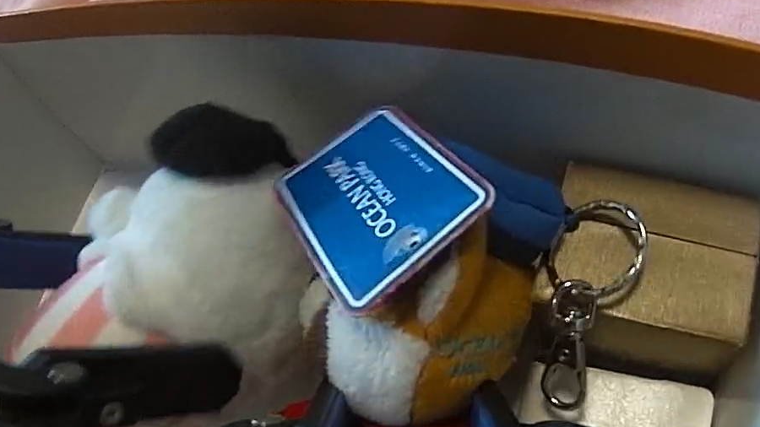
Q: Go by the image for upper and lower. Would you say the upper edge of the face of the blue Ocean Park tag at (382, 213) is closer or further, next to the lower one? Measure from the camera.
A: further
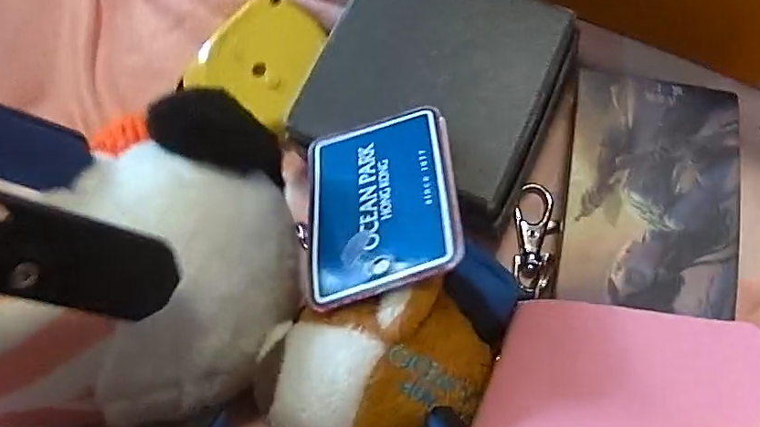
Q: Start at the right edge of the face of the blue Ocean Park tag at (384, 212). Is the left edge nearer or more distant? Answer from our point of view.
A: more distant
